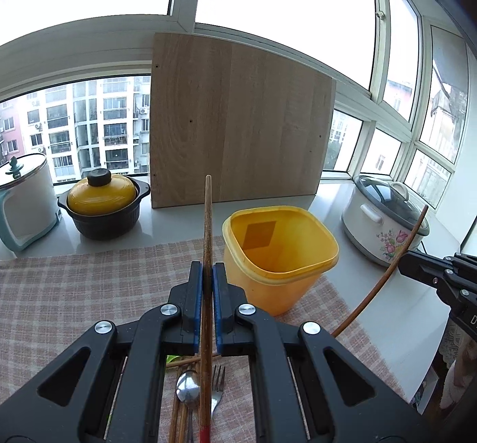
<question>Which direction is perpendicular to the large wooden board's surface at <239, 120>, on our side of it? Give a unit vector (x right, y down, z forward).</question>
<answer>[0.44, 0.51, -0.74]</answer>
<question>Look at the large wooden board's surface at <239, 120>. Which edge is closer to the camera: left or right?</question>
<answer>Left.</answer>
